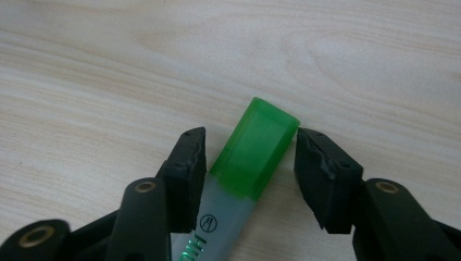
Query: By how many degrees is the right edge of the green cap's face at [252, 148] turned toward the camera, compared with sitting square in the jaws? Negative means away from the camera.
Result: 4
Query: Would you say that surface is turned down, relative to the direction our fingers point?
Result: no
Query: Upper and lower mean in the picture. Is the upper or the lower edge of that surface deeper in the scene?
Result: upper
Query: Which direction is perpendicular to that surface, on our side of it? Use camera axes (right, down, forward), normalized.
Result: x=-0.06, y=-0.25, z=-0.97
